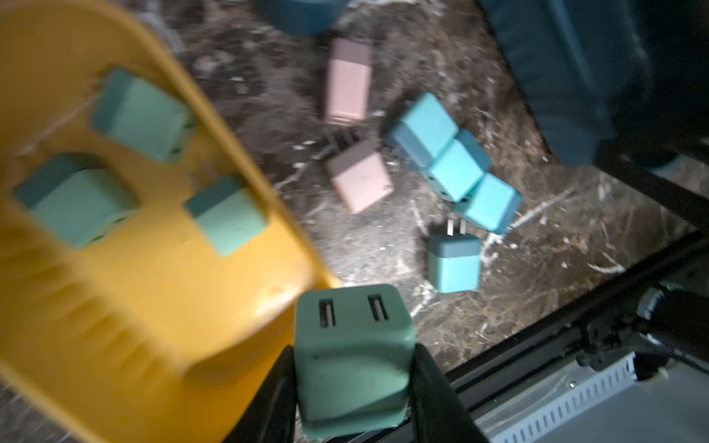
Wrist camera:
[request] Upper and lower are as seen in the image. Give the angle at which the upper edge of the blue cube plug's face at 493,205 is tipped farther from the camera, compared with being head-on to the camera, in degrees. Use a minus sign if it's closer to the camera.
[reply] -9
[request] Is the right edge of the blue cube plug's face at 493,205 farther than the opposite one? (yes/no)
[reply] Yes.
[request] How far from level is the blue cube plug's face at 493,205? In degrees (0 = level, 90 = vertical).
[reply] 1 degree.
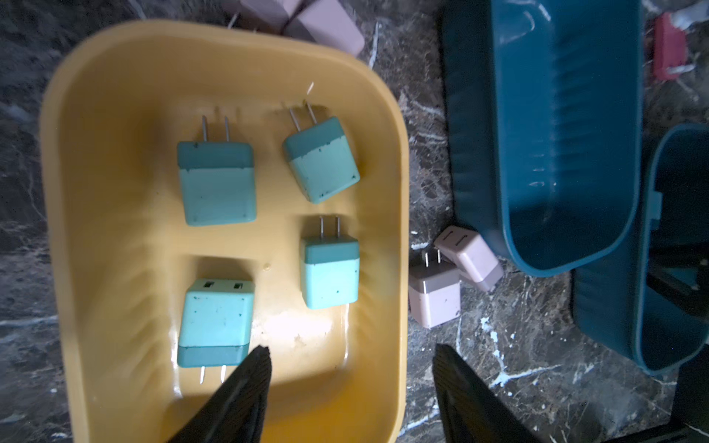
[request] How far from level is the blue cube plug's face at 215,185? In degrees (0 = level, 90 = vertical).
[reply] 1 degree.
